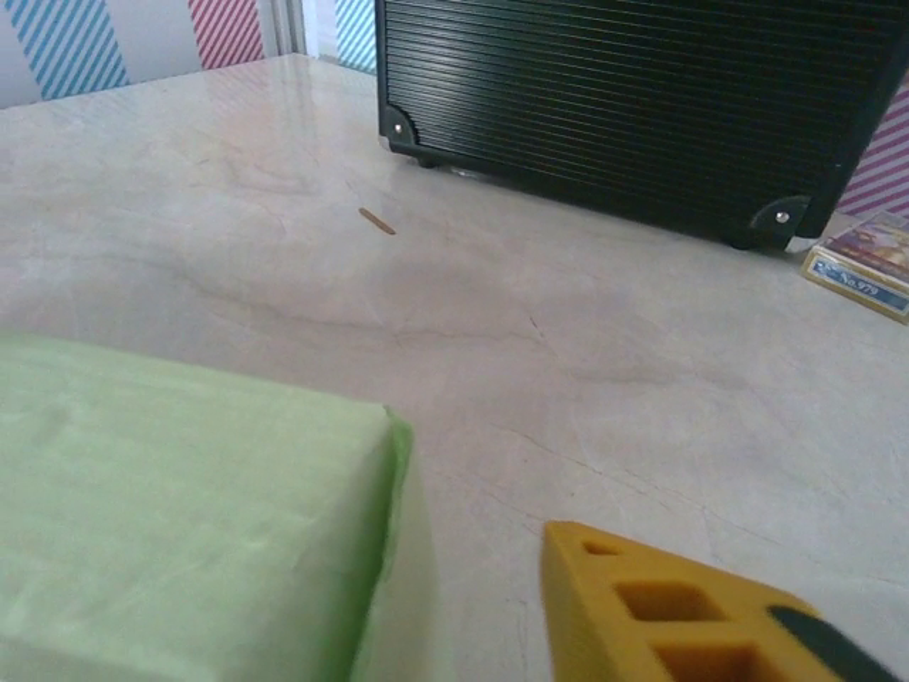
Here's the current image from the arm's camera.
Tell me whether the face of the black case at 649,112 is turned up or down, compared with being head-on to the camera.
Down
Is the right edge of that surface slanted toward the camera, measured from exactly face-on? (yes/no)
Yes
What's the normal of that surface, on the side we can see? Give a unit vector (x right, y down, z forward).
[-0.46, 0.60, -0.66]
